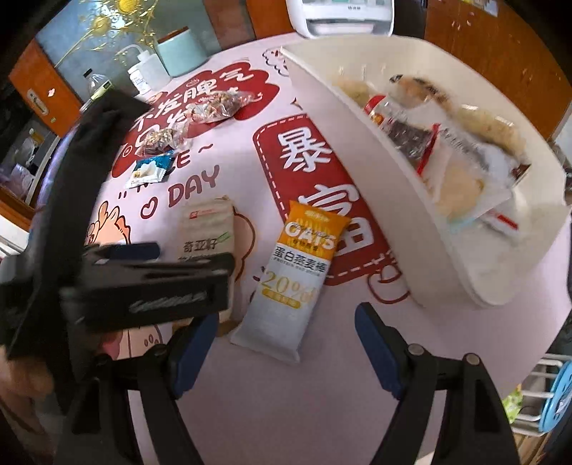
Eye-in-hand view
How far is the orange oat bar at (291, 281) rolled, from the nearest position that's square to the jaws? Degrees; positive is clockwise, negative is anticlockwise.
25

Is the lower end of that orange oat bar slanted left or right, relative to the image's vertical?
left

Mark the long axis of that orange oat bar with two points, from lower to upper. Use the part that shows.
(261, 356) and (320, 206)

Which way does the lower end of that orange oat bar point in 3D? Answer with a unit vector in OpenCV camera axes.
(-0.37, 0.88, -0.30)

